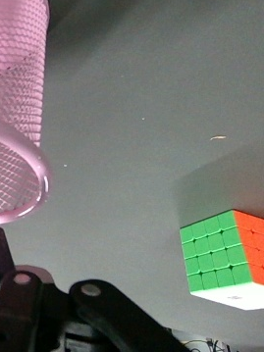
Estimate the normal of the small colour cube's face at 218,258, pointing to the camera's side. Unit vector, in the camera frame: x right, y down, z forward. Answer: x=-0.78, y=-0.24, z=-0.58
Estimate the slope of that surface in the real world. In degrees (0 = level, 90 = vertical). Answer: 89 deg
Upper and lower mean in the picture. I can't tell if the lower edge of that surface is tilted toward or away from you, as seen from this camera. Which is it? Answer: toward me
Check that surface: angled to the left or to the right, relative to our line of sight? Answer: to the left
